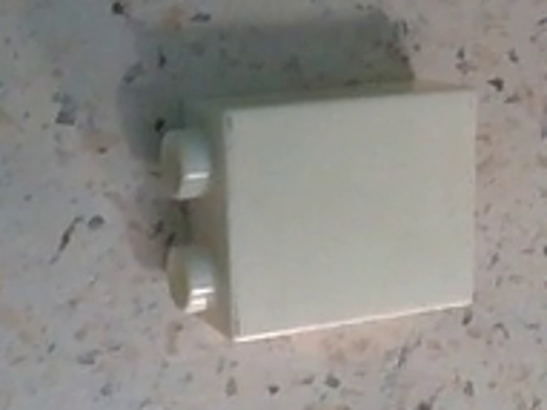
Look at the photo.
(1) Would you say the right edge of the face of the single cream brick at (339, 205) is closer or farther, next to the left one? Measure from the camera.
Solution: Farther
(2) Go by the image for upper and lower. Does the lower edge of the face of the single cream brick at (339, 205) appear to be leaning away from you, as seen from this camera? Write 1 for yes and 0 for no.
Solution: 1
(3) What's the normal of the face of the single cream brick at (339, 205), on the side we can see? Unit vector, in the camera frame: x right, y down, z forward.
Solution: [0.43, 0.16, -0.89]
